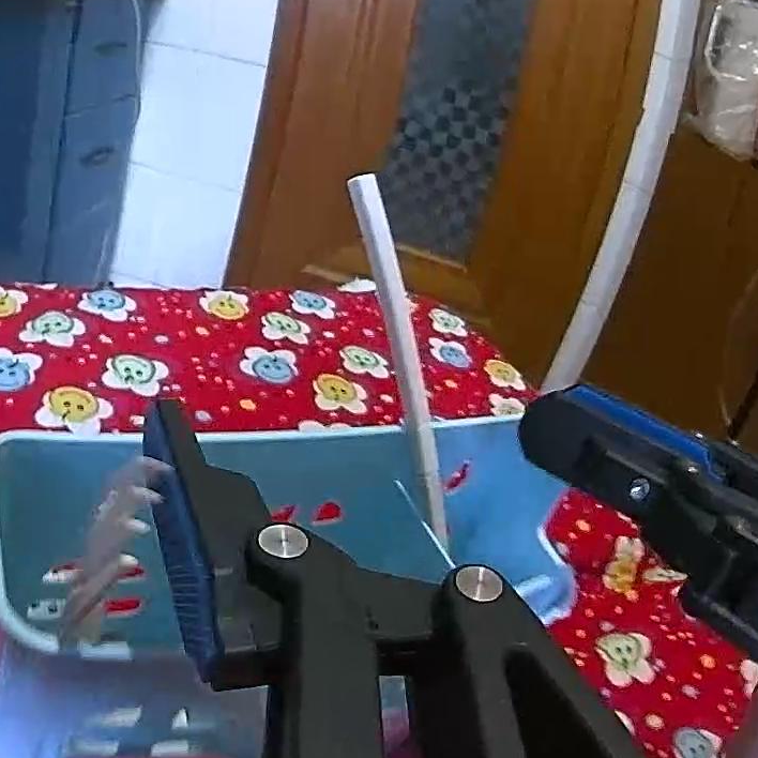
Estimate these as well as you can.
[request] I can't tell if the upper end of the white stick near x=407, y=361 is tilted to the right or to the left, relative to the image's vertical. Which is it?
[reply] To the left
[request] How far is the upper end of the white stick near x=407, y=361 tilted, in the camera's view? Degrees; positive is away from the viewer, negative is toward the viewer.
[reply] -9
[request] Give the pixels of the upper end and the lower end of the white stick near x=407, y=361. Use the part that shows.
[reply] x=357, y=176 and x=440, y=549
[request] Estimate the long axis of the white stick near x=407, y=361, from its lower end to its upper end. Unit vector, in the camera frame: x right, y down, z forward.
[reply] (-0.24, -0.96, -0.16)
